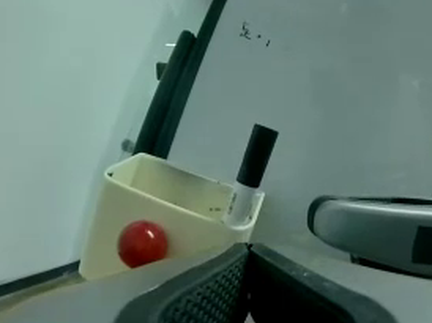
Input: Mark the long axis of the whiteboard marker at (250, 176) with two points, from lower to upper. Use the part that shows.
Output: (232, 227) and (267, 127)
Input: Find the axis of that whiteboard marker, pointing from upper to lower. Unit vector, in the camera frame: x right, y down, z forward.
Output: x=-0.32, y=0.94, z=0.11
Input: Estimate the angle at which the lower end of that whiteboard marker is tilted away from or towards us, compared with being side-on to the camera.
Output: 7° away
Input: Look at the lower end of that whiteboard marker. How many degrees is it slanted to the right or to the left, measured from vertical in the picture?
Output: 19° left
